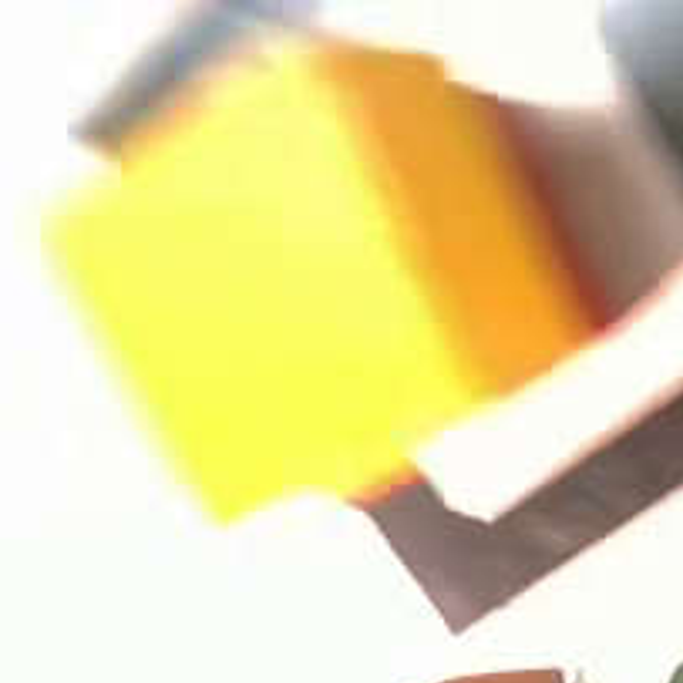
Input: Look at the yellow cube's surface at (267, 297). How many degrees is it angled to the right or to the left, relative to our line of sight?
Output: Left by 28 deg
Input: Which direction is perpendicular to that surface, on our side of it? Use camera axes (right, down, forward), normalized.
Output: (-0.43, 0.16, -0.89)
